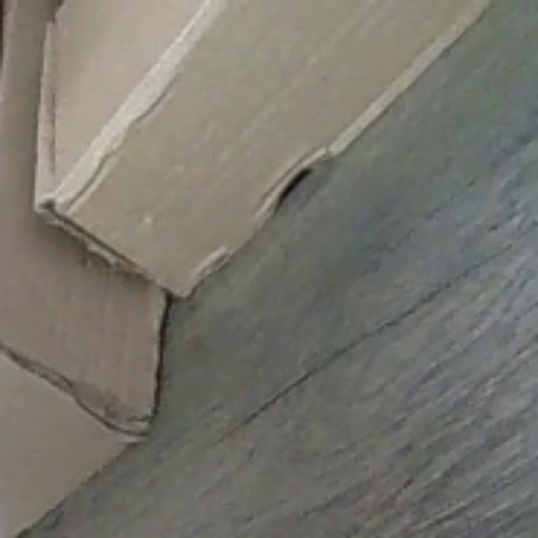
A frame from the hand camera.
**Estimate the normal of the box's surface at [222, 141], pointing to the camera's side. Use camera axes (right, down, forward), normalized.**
[0.06, 0.60, -0.80]

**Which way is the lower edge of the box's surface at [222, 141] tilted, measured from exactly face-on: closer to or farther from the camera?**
Farther from the camera

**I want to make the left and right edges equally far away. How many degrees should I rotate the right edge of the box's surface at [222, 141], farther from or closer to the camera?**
Turn it closer to the camera by 2°

